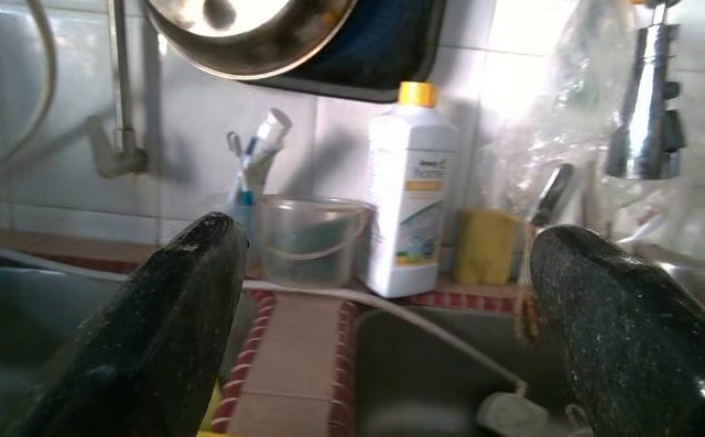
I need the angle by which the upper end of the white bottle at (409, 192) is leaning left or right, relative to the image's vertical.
right by 4 degrees
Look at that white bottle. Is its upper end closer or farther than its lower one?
closer
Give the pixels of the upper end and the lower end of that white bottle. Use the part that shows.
(417, 83) and (401, 298)
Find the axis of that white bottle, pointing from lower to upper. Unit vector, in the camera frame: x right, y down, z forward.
x=0.05, y=-0.98, z=-0.21
